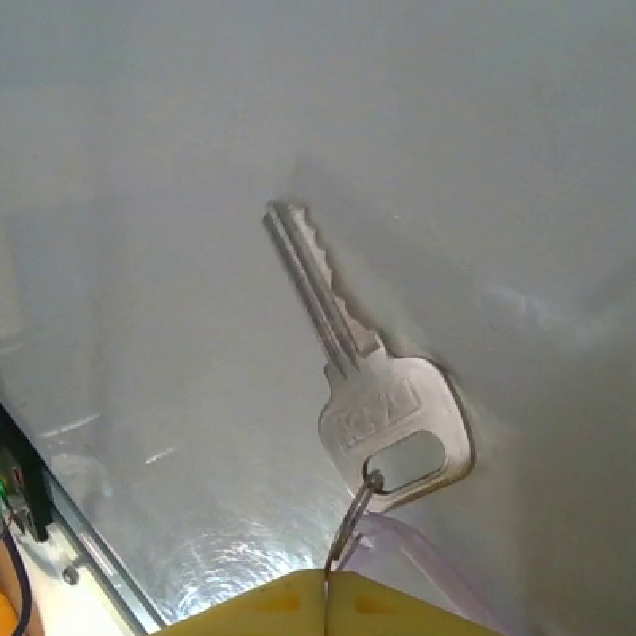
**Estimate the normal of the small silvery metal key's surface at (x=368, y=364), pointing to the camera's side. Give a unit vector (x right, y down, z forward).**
(-0.77, 0.27, -0.58)

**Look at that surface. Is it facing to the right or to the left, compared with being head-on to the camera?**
Left

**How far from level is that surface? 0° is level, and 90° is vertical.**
2°

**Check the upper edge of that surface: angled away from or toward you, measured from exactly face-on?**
Toward

